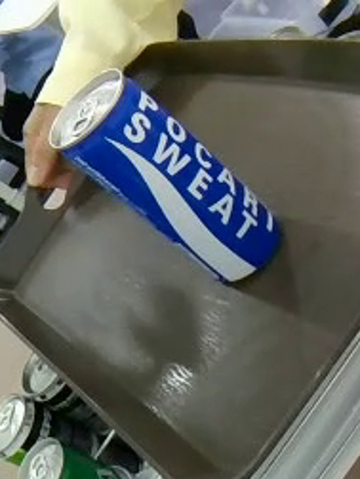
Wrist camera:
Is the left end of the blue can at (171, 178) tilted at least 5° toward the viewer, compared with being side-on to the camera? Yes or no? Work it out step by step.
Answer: Ends: left (75, 94); right (264, 266)
Axis, right to left (right, down, forward): (-0.64, -0.58, -0.50)
Result: yes
